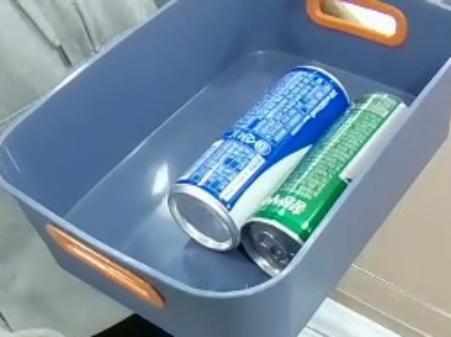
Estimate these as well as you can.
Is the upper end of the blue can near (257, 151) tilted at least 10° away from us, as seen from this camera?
Yes.
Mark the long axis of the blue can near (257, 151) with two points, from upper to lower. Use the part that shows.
(331, 73) and (184, 232)
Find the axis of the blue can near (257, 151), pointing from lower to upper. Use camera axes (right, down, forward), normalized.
[0.58, -0.65, 0.48]
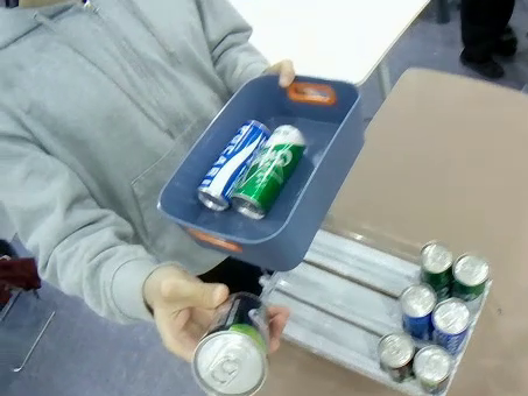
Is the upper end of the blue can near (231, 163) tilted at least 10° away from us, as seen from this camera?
Yes.
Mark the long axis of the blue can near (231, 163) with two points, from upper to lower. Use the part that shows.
(260, 123) and (203, 205)
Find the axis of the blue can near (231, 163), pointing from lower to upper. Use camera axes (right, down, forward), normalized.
[0.51, -0.81, 0.30]
